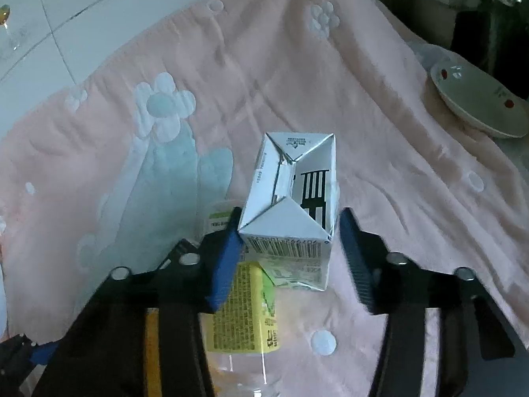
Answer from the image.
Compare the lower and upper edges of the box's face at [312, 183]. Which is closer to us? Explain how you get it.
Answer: Normal (right, down, forward): [-0.18, -0.56, -0.81]
Result: Lower.
